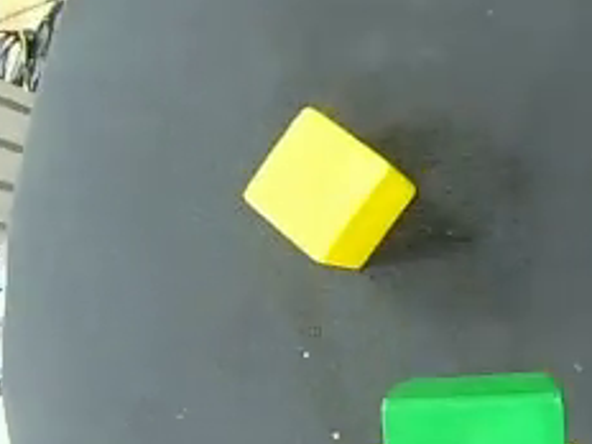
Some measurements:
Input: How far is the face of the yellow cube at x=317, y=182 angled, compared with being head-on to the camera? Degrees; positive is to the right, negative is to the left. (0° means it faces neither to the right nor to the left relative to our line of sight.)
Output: -25
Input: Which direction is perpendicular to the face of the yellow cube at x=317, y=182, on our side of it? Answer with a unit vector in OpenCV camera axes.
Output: [-0.45, -0.12, -0.88]
